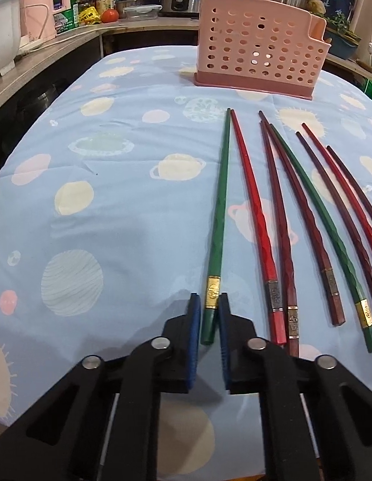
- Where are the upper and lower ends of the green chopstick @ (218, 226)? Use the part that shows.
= (228, 108) and (207, 344)
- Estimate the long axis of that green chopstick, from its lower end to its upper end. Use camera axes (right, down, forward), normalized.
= x=0.15, y=-0.87, z=0.47
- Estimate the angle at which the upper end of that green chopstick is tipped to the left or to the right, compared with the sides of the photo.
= Right by 5 degrees.
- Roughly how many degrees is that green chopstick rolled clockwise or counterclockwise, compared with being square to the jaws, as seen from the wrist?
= CW by 8 degrees.
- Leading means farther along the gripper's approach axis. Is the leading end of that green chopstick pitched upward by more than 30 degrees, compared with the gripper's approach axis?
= Yes.
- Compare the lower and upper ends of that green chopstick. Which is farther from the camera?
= Upper.
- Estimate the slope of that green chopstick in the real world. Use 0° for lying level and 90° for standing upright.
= 0 degrees.
